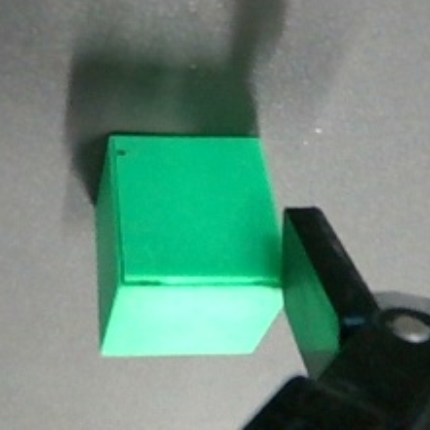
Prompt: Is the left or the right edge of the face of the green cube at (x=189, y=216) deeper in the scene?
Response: right

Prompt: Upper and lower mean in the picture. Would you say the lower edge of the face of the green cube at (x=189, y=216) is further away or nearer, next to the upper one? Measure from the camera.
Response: nearer

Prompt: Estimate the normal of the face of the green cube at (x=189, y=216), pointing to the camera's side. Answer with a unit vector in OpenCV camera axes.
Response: x=0.21, y=-0.48, z=-0.85

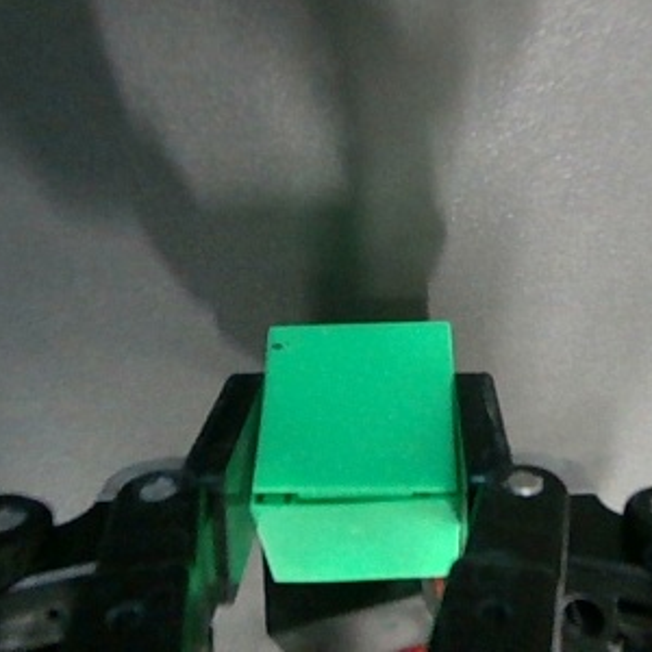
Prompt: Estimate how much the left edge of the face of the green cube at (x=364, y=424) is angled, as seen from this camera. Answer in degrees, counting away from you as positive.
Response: 2

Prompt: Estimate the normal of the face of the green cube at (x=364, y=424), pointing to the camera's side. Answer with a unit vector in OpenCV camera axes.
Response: x=-0.07, y=-0.62, z=-0.78

